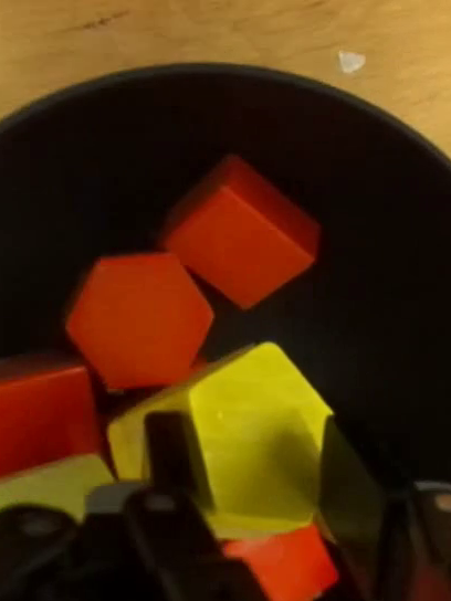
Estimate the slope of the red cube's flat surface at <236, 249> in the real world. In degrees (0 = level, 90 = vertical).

41 deg

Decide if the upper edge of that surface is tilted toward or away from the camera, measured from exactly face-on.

toward

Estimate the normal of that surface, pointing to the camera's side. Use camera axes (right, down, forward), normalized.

[-0.15, 0.64, -0.76]

